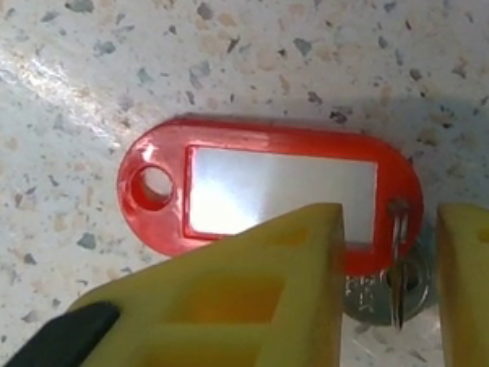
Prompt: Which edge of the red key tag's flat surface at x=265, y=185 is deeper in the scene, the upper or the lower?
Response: lower

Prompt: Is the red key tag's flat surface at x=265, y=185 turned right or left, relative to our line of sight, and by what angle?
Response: left by 13°

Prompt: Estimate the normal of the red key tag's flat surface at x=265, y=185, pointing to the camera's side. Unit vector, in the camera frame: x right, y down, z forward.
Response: x=-0.23, y=0.36, z=-0.90

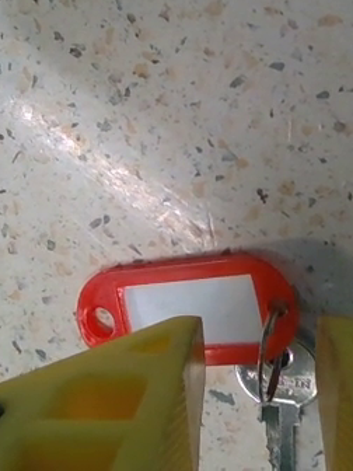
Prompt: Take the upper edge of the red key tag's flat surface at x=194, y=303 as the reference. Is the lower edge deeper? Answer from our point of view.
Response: yes

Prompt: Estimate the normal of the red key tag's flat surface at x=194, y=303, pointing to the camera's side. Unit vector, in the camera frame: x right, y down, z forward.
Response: x=-0.37, y=0.29, z=-0.88

